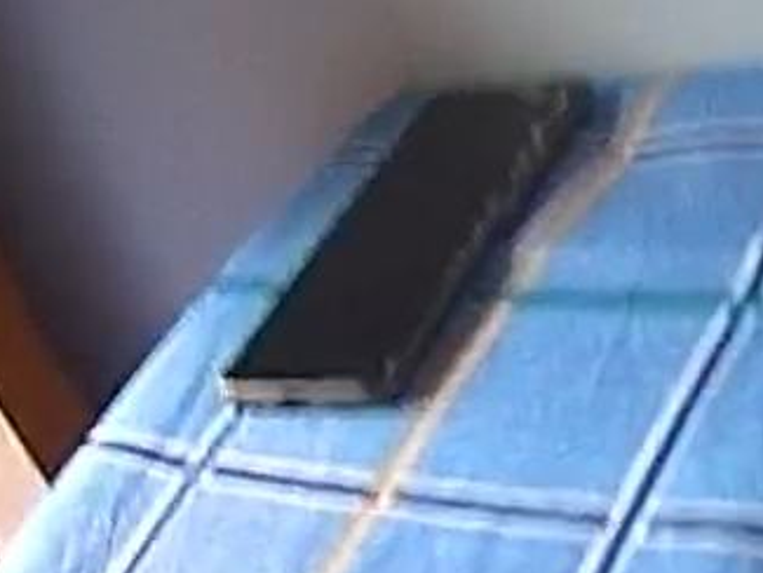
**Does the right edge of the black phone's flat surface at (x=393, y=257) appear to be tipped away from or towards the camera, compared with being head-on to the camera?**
Towards

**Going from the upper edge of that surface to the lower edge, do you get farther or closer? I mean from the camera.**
Closer

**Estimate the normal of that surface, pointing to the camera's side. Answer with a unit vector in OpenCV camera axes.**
x=-0.41, y=-0.78, z=-0.46

